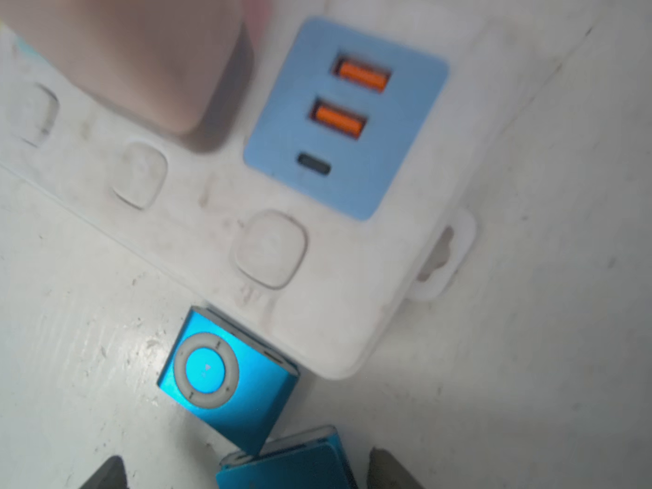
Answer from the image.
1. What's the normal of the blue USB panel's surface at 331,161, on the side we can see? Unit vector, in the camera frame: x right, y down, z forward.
(0.06, -0.14, -0.99)
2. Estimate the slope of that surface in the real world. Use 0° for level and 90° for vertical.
1°
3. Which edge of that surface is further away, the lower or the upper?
upper
